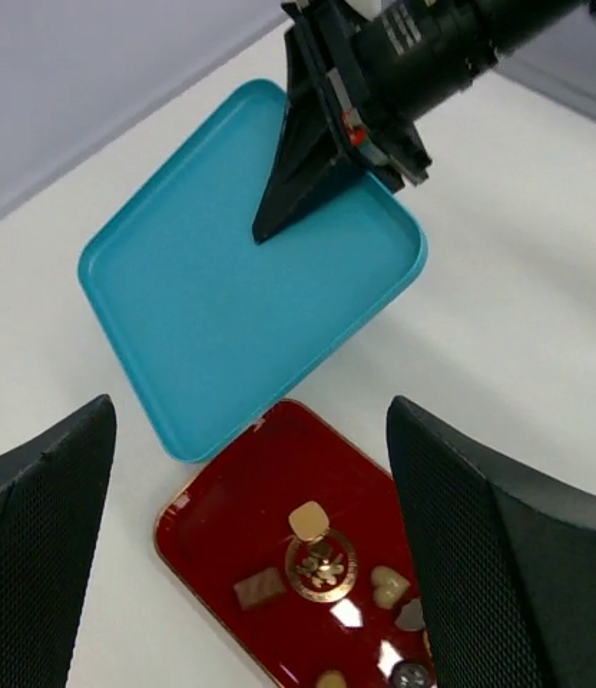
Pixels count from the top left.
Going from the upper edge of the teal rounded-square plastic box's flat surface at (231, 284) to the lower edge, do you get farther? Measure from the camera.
Nope
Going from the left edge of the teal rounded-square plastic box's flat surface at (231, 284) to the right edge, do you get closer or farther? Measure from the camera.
Closer
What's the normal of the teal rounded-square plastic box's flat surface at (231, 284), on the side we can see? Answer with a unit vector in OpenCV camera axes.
[-0.43, -0.24, -0.87]
